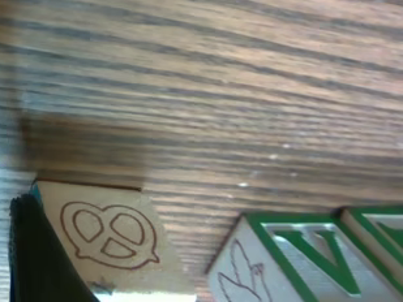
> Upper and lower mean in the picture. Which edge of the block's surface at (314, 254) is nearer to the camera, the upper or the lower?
The lower edge
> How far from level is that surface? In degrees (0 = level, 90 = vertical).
88°
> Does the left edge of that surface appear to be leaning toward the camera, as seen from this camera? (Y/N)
Y
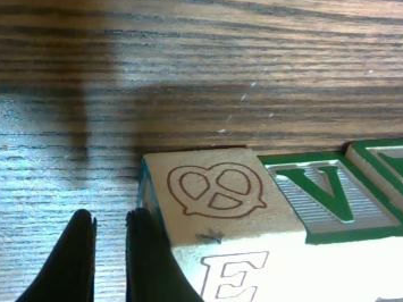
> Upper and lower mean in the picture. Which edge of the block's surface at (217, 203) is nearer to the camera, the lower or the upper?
The lower edge
